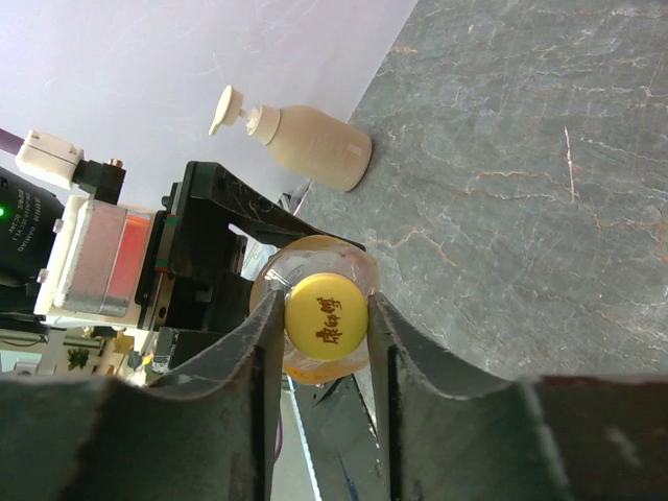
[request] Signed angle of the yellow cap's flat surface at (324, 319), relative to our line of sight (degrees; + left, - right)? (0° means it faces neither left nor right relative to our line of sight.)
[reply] 1
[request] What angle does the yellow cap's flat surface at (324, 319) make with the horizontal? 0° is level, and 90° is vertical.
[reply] 58°
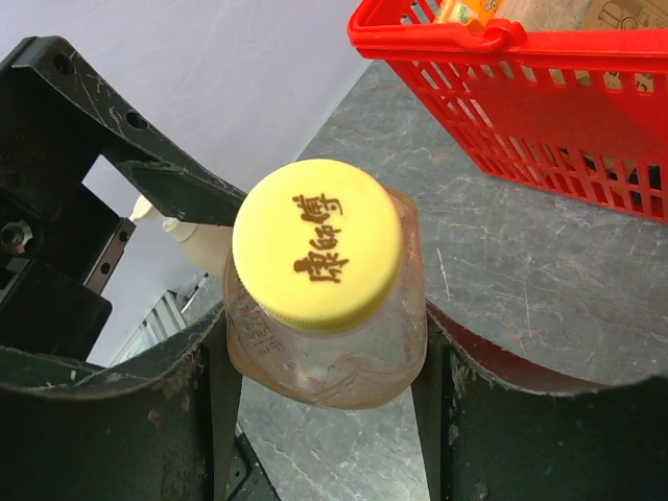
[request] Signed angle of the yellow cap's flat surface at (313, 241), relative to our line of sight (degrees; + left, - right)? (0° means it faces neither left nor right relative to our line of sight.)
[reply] 7
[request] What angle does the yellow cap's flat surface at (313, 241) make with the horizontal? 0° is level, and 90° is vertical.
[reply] 34°
